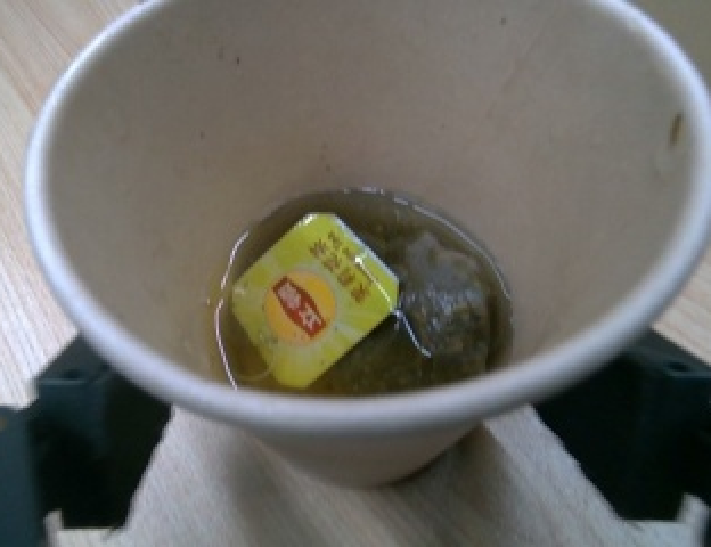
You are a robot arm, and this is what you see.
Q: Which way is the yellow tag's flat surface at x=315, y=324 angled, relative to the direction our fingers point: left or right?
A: Left
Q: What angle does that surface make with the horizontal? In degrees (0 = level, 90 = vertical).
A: 22°
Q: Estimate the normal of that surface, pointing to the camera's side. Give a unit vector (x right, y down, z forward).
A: (-0.13, -0.21, -0.97)
